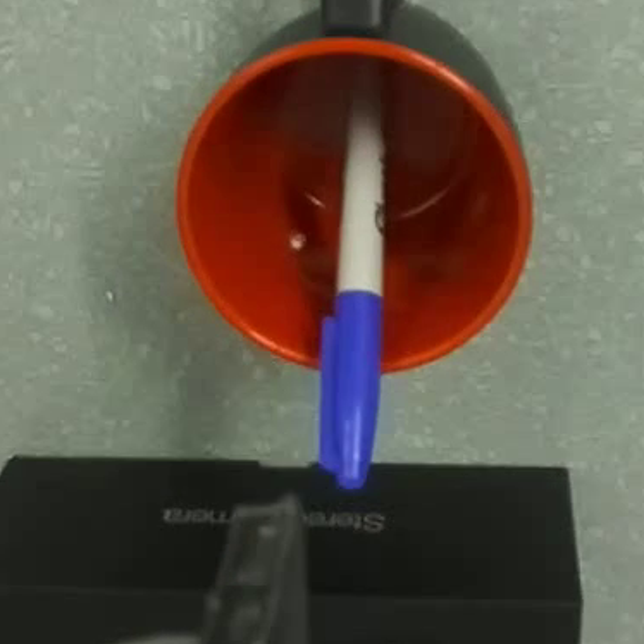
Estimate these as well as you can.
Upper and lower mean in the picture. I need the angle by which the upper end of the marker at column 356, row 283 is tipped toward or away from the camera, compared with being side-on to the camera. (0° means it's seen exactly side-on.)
25° away.

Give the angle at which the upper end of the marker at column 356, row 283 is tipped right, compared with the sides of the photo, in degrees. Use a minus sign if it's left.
4

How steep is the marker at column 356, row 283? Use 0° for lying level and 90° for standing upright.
49°.

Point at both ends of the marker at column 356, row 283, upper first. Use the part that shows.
column 370, row 71 and column 342, row 488

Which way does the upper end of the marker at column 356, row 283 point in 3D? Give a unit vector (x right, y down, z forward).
(0.07, -0.92, 0.39)

